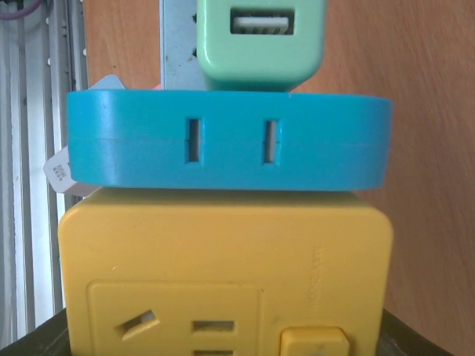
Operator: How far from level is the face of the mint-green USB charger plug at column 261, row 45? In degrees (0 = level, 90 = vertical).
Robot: 22°.
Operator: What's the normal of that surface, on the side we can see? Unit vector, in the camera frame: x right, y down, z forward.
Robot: (0.06, 0.17, -0.98)
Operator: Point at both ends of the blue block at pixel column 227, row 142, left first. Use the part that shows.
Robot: column 68, row 145 and column 389, row 141
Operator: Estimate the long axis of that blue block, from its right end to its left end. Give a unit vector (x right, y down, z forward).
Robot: (-1.00, 0.01, -0.07)
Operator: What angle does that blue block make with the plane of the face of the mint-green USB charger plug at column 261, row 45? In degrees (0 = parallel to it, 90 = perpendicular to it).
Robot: 0°.
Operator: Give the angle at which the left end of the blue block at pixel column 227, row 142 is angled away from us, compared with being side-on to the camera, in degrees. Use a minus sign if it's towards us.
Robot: -3
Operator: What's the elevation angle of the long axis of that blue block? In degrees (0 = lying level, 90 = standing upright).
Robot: 10°.
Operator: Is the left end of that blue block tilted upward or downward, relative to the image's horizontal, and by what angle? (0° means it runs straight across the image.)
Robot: Downward by 1°.
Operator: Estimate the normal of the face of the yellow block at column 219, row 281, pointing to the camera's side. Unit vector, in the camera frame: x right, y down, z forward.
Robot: (0.07, 0.17, -0.98)
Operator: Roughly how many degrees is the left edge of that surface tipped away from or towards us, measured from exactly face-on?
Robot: Towards us by 1°.
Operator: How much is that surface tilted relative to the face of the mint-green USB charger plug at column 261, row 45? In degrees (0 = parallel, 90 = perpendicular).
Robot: 0°.
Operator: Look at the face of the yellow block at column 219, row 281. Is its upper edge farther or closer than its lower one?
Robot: Closer.
